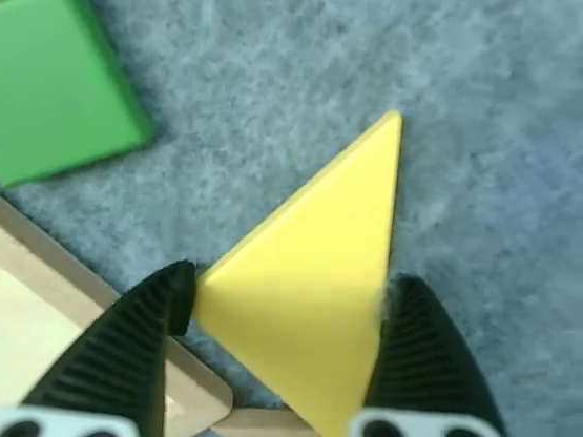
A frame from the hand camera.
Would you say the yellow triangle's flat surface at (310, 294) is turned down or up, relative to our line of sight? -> Down.
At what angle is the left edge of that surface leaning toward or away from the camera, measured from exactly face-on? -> 5° toward.
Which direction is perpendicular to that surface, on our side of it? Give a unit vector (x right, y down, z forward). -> (0.05, 0.43, -0.90)
